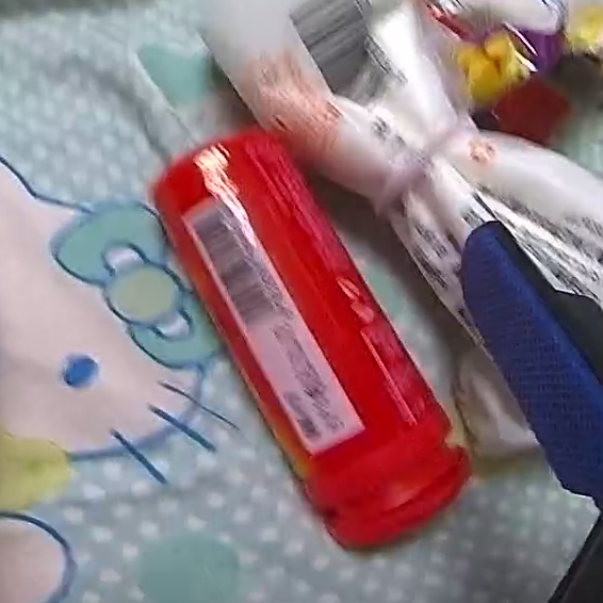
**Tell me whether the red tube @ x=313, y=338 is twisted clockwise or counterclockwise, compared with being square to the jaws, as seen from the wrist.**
Counterclockwise

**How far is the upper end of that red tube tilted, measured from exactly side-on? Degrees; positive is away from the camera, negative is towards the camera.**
1

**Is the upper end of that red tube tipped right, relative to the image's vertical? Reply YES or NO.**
NO

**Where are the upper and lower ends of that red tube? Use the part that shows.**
x=211, y=140 and x=416, y=530

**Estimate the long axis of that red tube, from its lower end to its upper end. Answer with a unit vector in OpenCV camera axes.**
[-0.46, -0.88, 0.08]

